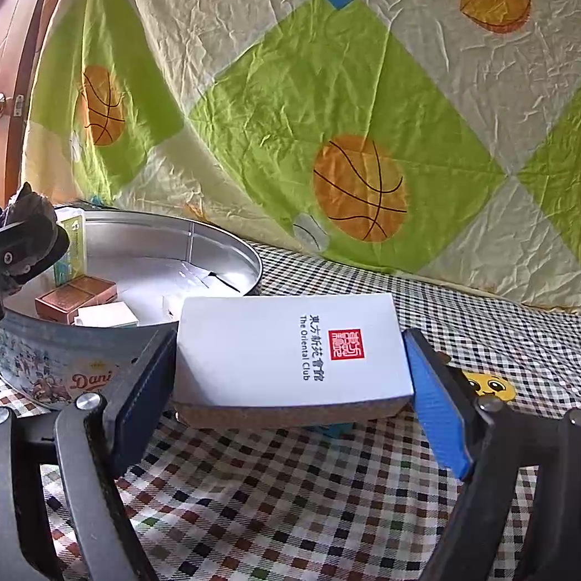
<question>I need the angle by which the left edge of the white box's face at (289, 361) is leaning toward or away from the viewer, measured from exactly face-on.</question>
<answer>1 degree toward the viewer</answer>
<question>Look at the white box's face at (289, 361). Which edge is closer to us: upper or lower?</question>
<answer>the lower edge</answer>
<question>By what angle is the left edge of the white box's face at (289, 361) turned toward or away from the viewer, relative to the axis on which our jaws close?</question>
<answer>0 degrees</answer>
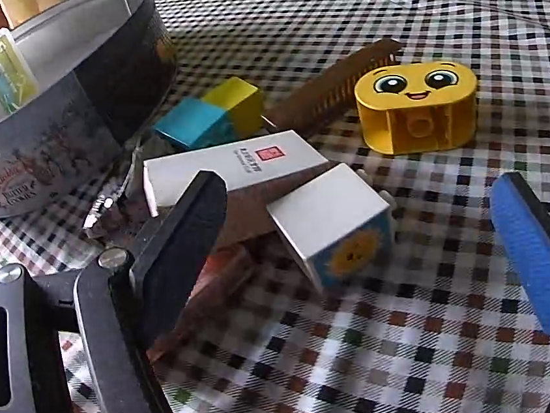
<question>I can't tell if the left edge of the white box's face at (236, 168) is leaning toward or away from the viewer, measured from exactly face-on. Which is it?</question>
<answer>away from the viewer</answer>
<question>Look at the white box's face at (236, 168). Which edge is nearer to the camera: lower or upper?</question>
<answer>the lower edge</answer>
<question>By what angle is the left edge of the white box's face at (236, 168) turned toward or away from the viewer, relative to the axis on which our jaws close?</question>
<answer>0 degrees</answer>
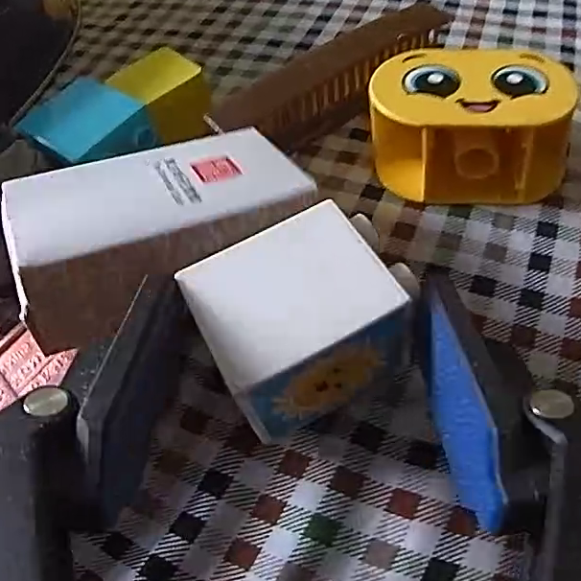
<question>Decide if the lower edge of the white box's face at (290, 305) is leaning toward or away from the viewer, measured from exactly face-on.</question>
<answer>toward the viewer</answer>
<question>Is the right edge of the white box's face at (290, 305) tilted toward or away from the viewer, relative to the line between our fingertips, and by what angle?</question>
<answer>8 degrees toward the viewer</answer>
